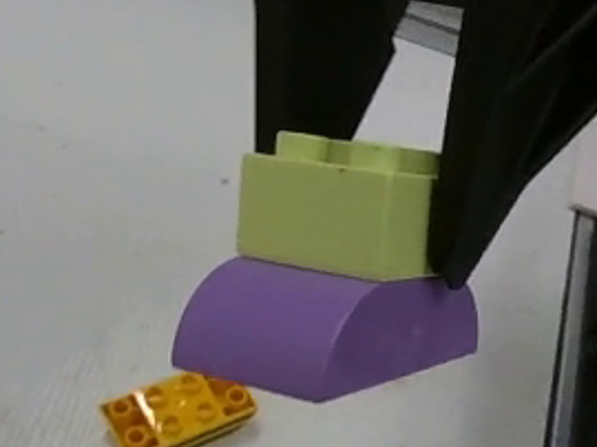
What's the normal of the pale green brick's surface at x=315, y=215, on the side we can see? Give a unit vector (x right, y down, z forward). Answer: (-0.56, -0.01, -0.83)
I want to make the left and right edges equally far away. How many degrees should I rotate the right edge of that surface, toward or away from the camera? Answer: Turn it away from the camera by 33°
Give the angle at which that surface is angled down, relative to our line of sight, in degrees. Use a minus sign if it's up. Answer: -1
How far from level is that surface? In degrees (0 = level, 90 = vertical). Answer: 55°
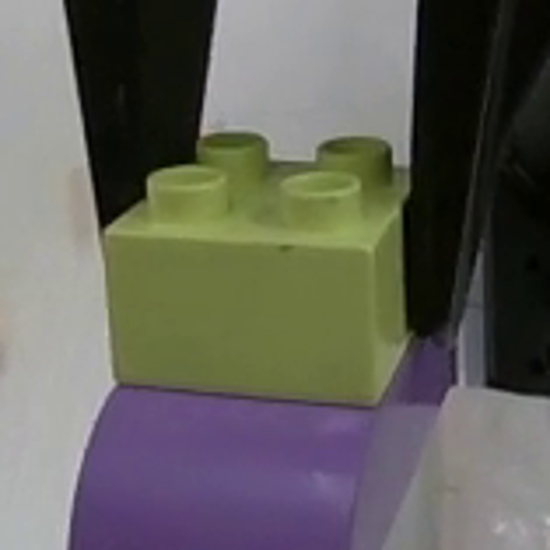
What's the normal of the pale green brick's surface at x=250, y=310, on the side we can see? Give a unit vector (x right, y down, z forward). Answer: (-0.30, 0.37, -0.88)
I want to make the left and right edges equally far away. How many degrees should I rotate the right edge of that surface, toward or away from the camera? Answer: Turn it away from the camera by 20°
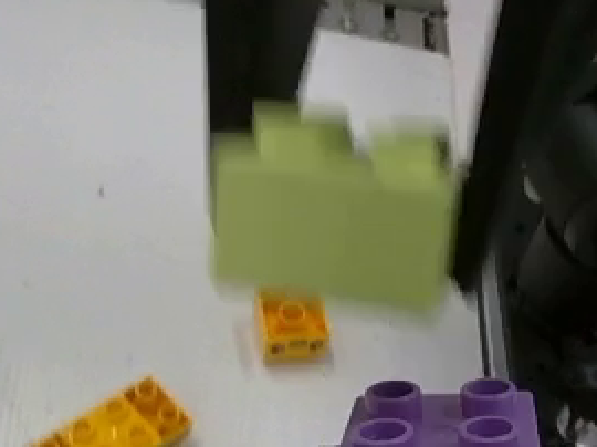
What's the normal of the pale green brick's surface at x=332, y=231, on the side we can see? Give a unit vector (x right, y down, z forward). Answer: (-0.28, 0.28, -0.92)
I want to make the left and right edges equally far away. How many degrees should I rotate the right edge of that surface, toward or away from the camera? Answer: Turn it away from the camera by 15°
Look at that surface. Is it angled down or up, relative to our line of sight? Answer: Down
